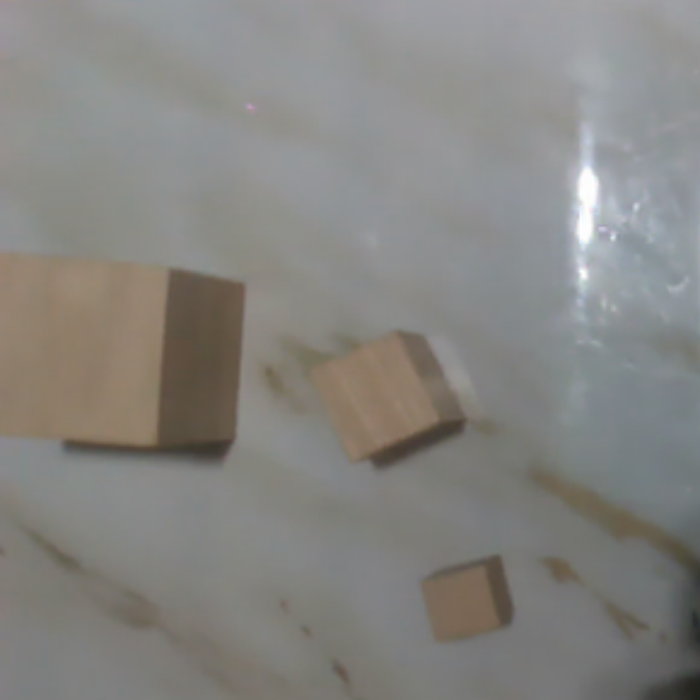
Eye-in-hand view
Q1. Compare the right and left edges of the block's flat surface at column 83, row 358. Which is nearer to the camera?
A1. right

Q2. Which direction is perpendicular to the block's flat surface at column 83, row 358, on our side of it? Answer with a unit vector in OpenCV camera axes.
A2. x=-0.32, y=-0.03, z=-0.95

